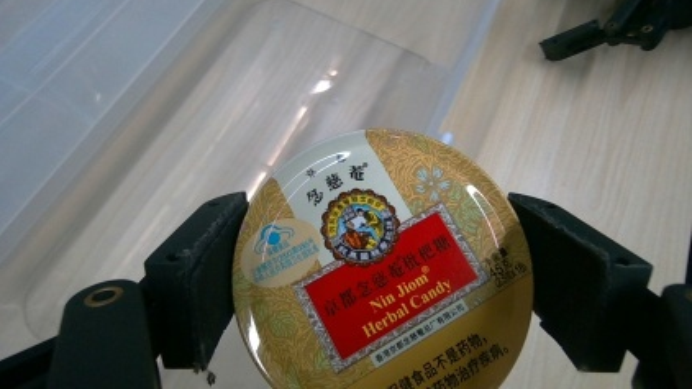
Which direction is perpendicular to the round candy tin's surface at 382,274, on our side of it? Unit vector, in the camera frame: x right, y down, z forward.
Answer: [0.04, -0.14, -0.99]
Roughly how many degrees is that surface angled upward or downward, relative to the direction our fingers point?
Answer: Upward by 26 degrees.
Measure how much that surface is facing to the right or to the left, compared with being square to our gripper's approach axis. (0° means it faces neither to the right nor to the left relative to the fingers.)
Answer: To the right by 2 degrees.
